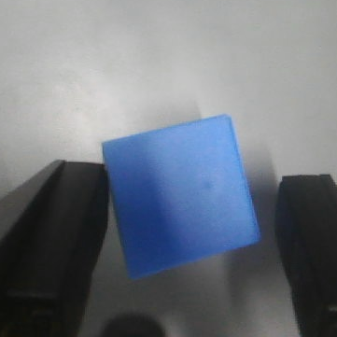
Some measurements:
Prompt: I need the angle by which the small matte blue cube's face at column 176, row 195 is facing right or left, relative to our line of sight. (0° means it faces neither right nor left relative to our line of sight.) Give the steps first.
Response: Normal (right, down, forward): [0.14, -0.05, -0.99]
Result: 9° right.

